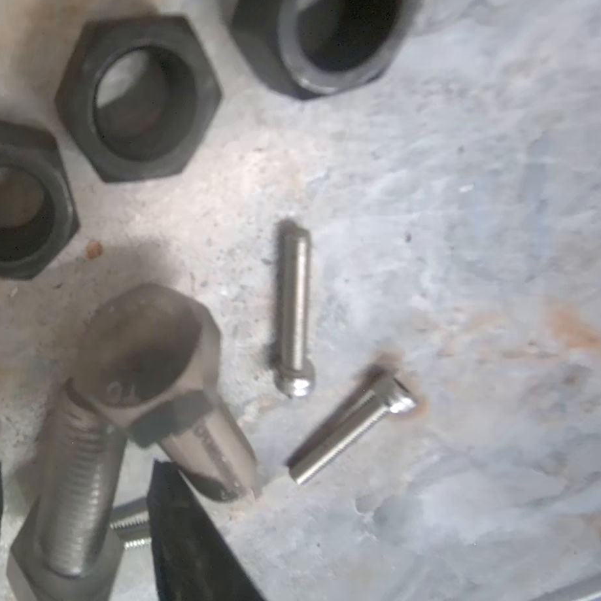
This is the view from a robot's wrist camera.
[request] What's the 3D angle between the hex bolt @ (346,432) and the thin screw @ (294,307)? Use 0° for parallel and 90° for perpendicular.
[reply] 46 degrees
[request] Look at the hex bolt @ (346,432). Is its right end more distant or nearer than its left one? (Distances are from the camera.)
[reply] Nearer
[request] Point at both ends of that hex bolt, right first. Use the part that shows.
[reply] (401,383) and (293,479)
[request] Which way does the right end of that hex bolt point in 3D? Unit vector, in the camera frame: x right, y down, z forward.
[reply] x=0.67, y=-0.73, z=-0.16
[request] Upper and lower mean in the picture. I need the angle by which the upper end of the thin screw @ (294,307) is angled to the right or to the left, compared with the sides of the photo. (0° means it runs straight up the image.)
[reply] 0 degrees
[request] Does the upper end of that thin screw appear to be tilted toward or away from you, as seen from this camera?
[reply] Toward me
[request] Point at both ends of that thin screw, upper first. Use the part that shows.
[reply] (294,222) and (293,397)
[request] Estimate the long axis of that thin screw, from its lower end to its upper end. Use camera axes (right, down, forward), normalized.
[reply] x=0.03, y=-0.80, z=-0.60
